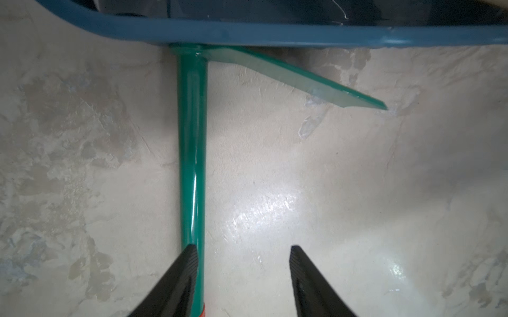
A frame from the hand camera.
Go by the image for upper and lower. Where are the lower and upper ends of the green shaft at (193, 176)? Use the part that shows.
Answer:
(199, 316) and (188, 52)
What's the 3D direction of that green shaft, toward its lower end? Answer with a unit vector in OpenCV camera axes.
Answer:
[-0.05, 0.96, 0.29]
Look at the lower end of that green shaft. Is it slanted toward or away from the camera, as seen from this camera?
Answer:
Away
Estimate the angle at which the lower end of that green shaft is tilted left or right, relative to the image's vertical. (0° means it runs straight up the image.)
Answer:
Right by 2 degrees
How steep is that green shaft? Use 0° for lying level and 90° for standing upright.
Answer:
2 degrees
